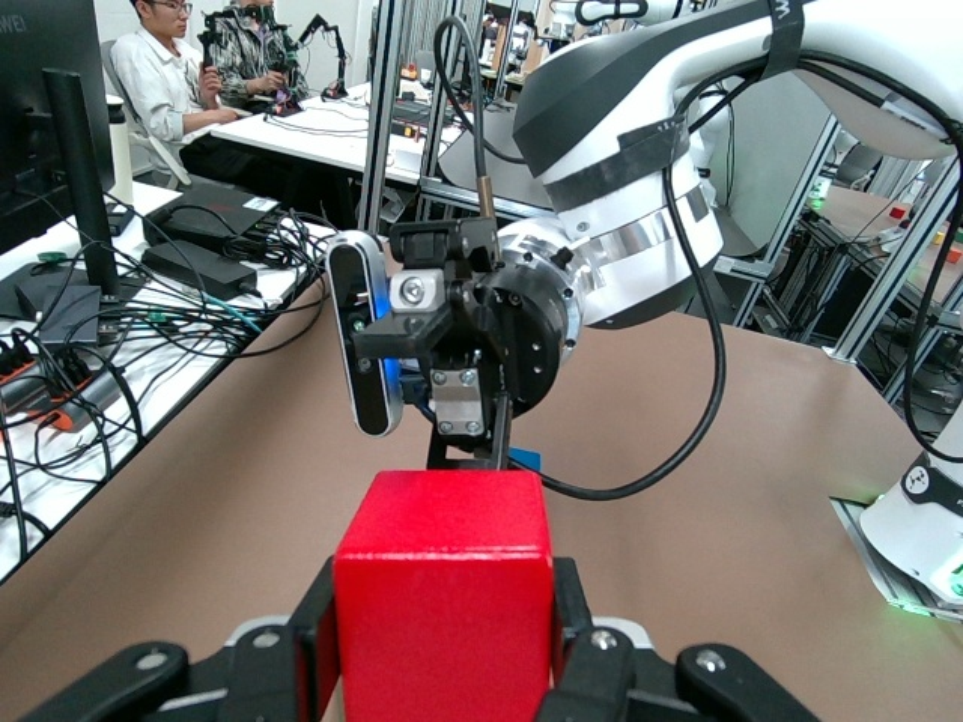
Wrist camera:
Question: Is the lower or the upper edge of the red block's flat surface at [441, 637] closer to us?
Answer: Upper

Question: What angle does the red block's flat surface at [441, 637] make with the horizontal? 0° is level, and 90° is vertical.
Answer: 68°

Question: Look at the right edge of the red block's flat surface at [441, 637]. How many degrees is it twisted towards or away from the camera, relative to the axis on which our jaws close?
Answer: Away by 1°

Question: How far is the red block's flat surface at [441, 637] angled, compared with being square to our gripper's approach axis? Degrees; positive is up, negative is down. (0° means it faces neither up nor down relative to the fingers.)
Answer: -5

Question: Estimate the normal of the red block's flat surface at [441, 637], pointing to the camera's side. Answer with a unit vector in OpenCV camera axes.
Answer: [0.02, 0.16, -0.99]

